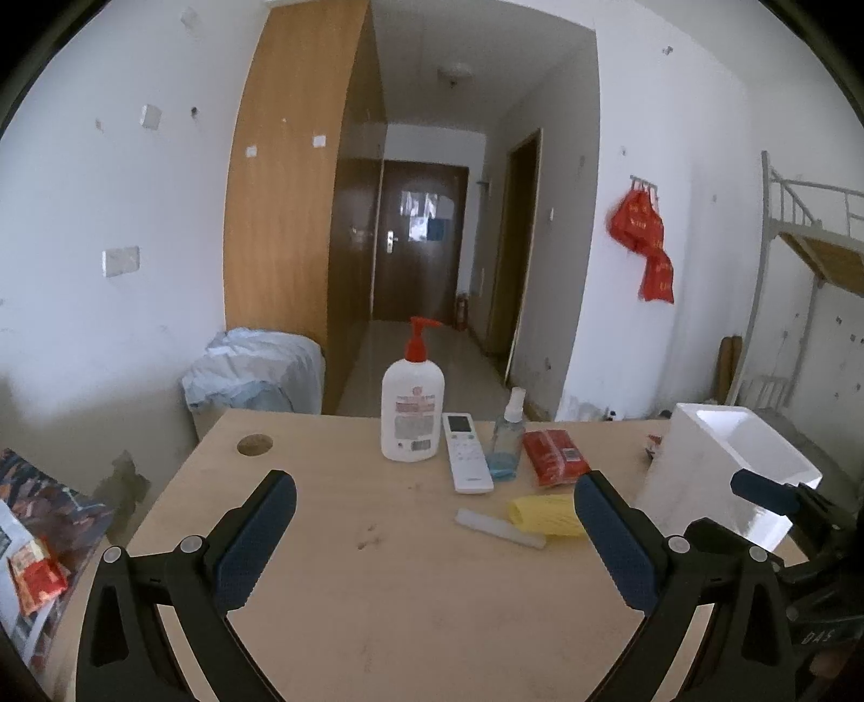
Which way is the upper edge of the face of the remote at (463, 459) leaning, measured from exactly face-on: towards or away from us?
Away.
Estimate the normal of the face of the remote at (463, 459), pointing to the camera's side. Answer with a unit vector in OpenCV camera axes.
(0.05, -0.94, -0.33)
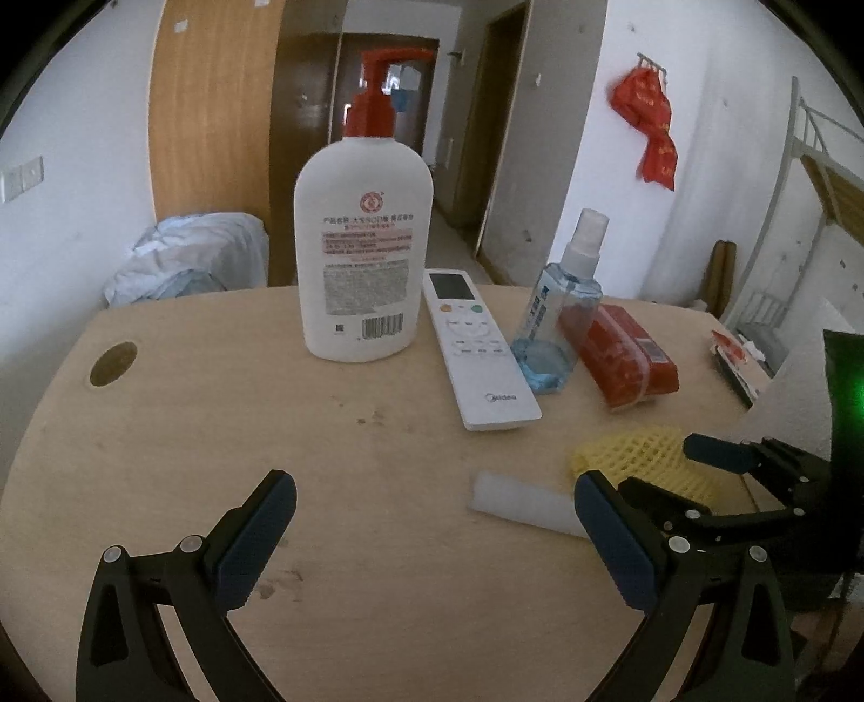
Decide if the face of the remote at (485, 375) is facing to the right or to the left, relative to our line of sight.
Right.
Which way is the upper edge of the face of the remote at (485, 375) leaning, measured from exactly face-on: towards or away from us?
Away.
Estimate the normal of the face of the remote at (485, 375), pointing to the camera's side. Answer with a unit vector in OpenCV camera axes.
(0.12, -0.76, -0.64)
